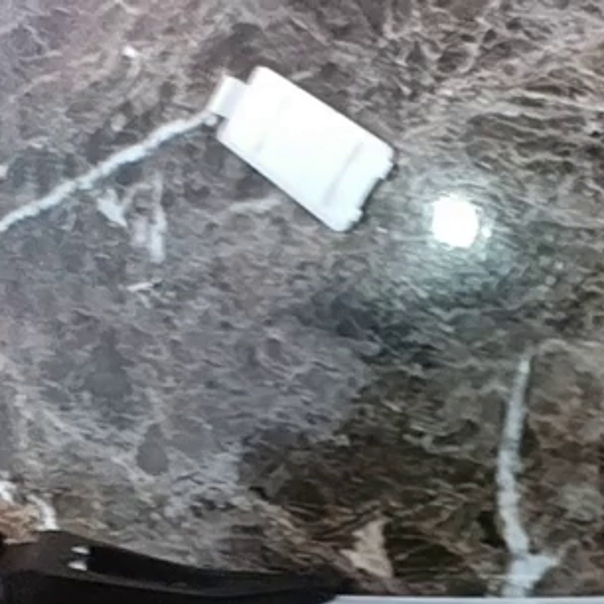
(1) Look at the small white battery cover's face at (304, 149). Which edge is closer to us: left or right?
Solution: right
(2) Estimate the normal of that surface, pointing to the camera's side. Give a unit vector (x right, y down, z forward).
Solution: x=-0.64, y=-0.06, z=-0.77
